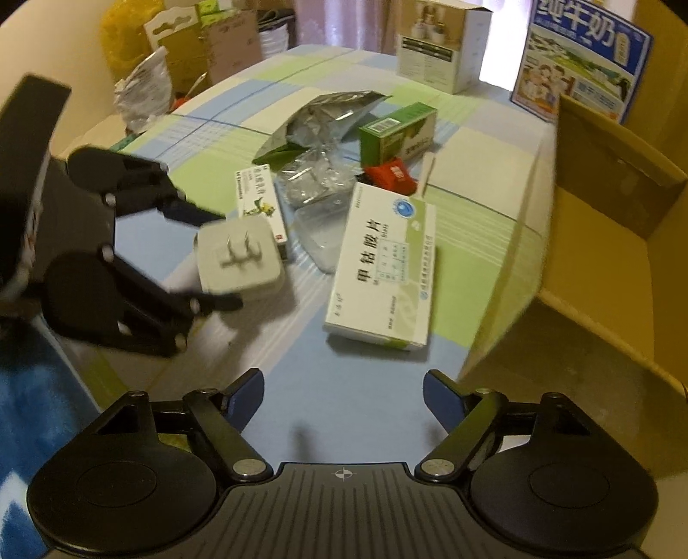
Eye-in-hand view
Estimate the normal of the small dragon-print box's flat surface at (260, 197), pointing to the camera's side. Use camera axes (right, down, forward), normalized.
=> [-0.02, -0.57, -0.82]
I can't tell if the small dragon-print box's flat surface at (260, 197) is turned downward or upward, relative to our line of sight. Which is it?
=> up
